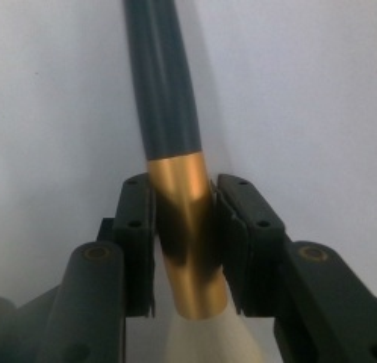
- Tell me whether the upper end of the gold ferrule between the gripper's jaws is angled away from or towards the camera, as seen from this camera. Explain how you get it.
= Ends: upper (177,156); lower (201,318)
Axis, lower to upper (right, down, forward): [-0.14, -0.98, -0.16]
Result: Towards.
